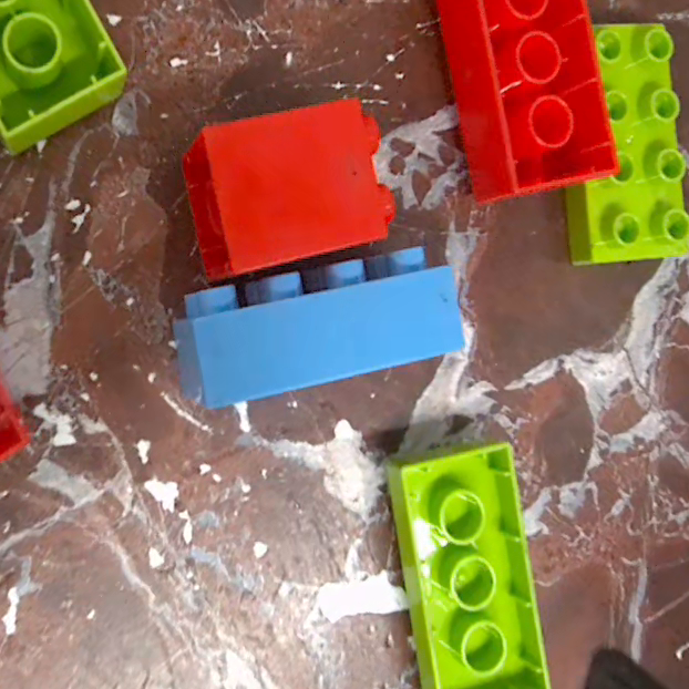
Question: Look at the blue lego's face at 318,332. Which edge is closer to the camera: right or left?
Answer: Left.

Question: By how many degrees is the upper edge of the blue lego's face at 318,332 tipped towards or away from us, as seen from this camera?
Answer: 1 degree towards.

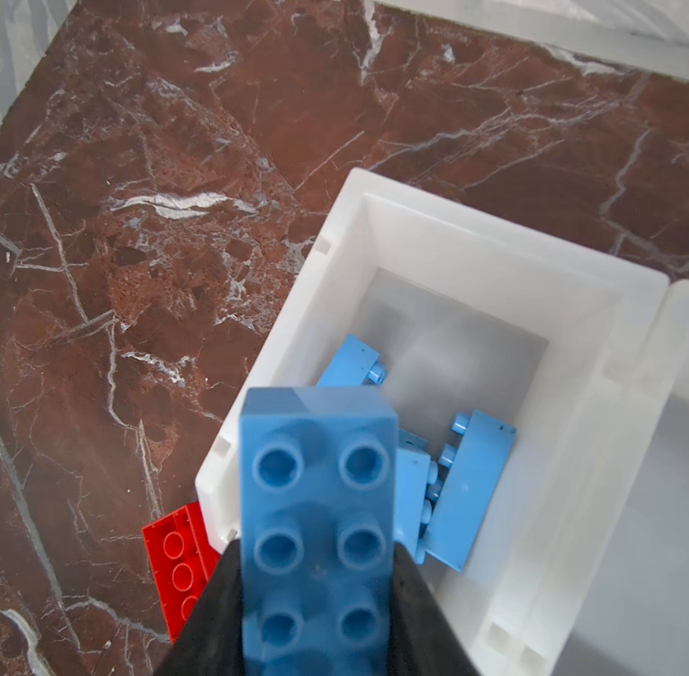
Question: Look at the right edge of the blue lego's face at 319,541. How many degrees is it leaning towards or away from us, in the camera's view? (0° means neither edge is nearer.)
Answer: 4 degrees away.

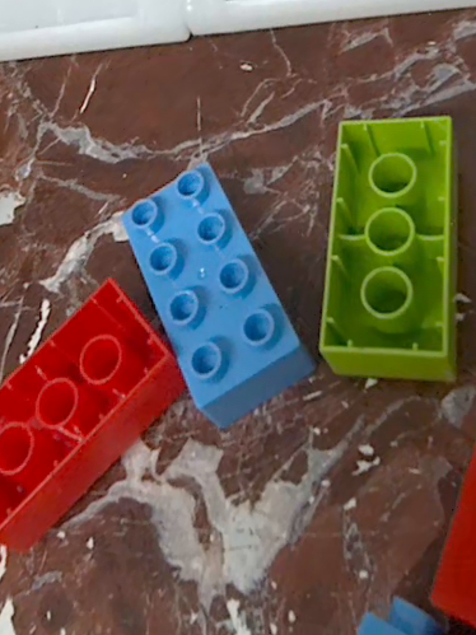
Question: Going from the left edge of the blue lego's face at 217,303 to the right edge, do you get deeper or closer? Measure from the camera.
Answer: Closer.

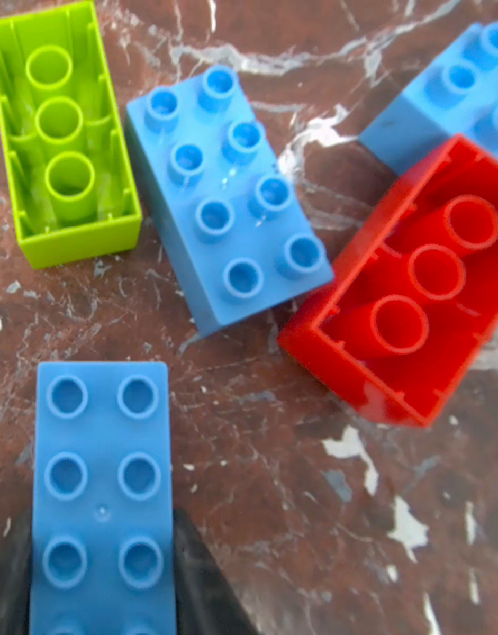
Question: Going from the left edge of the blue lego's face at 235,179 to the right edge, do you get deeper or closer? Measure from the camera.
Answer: Deeper.

